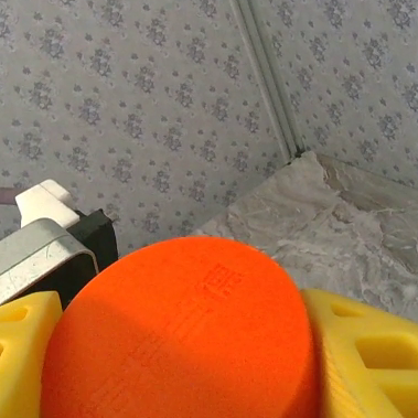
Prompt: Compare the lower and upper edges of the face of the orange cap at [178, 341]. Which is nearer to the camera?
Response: Lower

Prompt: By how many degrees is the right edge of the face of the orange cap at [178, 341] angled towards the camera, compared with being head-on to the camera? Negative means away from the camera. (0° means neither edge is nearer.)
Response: 7

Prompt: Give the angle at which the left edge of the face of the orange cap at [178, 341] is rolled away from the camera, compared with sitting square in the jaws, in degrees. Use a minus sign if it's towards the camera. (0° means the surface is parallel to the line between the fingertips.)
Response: 5

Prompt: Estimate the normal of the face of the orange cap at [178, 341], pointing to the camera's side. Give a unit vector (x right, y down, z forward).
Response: (-0.06, -0.74, -0.67)

